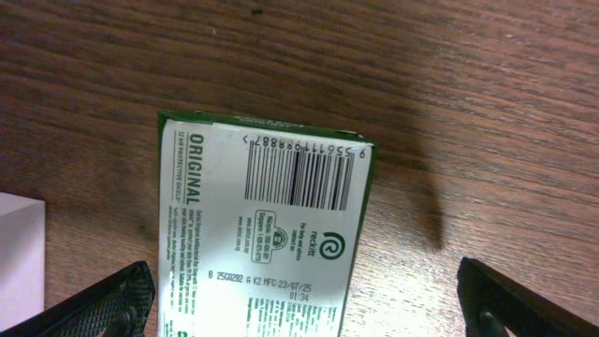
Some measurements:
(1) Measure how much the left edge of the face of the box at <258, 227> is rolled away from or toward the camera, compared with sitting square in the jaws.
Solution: Away by 1°
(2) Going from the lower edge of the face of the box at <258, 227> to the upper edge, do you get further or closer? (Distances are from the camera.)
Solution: Closer
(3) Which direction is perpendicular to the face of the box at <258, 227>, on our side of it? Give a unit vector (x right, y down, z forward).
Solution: [-0.02, 0.22, -0.98]
